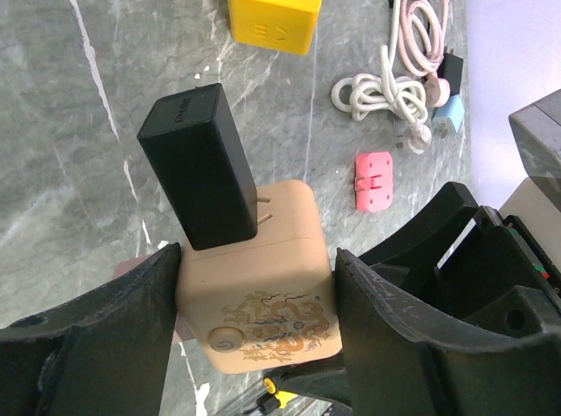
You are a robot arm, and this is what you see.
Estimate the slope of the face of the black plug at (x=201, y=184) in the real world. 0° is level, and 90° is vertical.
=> 47°
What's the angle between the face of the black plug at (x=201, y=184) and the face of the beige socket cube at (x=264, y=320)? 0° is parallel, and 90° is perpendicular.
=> 7°
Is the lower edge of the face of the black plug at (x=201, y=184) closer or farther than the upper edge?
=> Farther
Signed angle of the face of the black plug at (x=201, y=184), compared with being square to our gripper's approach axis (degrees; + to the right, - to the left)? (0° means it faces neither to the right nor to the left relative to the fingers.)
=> 6
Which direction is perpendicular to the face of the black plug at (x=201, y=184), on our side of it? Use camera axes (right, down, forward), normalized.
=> x=0.11, y=0.60, z=-0.79
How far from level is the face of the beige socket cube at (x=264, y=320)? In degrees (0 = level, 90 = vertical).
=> 48°
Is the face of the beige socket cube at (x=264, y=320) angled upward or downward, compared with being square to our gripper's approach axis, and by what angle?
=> Up by 19°
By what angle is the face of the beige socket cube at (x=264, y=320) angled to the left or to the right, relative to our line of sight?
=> 0°
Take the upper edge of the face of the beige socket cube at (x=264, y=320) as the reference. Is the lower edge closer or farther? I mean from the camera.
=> Farther
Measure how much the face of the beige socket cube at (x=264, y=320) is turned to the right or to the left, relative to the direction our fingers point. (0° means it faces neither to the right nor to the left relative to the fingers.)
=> Right by 2°
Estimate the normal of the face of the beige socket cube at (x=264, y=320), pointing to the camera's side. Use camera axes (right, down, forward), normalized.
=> x=0.03, y=0.52, z=-0.85
